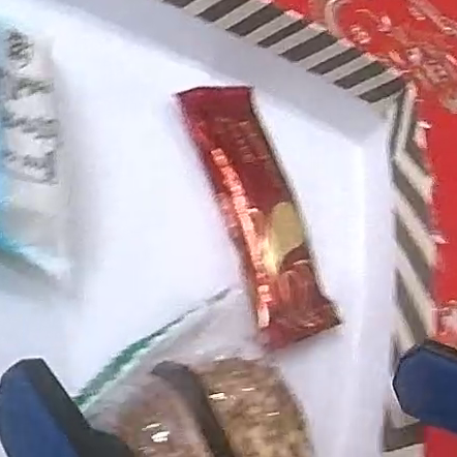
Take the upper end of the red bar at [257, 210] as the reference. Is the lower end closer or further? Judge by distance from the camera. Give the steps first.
Ends: lower [297, 344]; upper [203, 80]
Axis, upper to lower (right, down, forward): (0.33, 0.89, -0.31)
Result: closer

